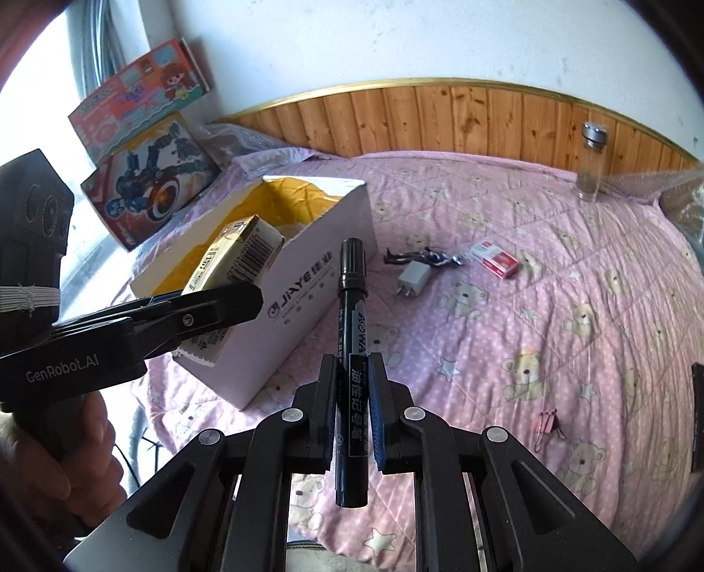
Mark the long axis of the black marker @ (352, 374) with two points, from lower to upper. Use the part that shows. (353, 508) and (351, 238)
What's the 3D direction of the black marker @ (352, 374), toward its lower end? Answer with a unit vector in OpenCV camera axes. (0.01, 0.86, -0.52)
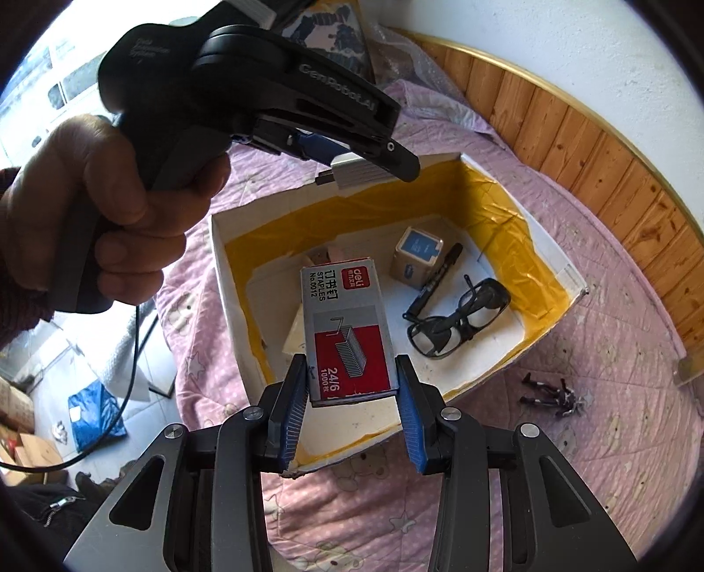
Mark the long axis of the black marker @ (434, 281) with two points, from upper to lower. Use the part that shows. (460, 243) and (407, 318)
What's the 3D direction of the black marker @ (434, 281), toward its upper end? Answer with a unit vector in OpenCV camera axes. (0.62, -0.66, 0.42)
